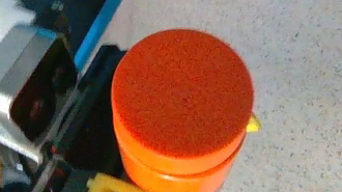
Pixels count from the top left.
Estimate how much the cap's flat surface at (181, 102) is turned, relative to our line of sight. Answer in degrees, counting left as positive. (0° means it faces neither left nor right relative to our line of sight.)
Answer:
-3
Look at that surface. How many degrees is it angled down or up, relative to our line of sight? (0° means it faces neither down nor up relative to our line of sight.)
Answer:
Up by 23 degrees.
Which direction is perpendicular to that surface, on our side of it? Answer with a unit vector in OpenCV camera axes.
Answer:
(0.03, -0.41, -0.91)
